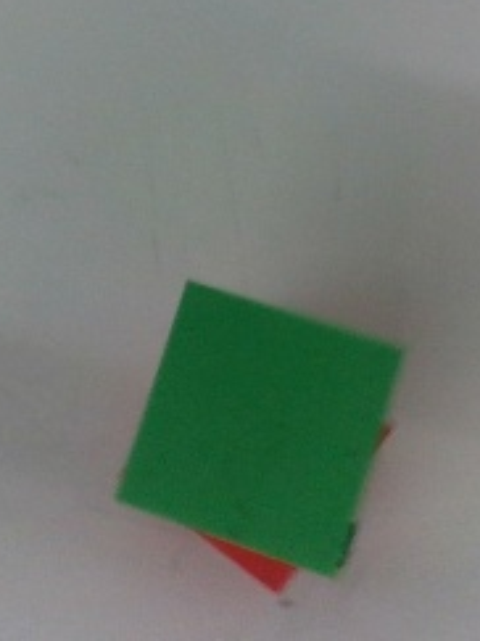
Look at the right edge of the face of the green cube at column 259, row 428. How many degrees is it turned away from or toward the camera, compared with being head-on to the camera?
2 degrees away from the camera
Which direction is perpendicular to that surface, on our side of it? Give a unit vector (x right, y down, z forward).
(0.02, -0.13, -0.99)
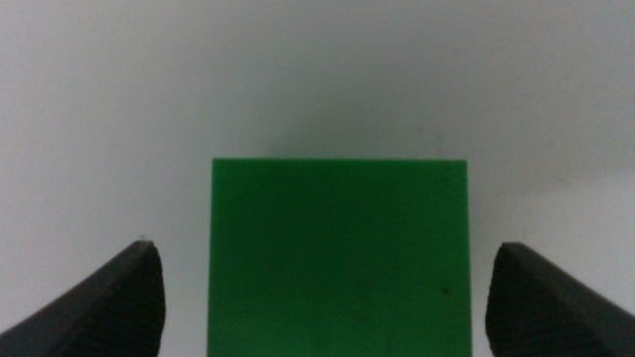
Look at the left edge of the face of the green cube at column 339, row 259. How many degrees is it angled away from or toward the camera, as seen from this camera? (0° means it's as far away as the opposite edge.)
4 degrees toward the camera
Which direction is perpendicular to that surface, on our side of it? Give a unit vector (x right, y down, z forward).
(0.03, -0.02, -1.00)
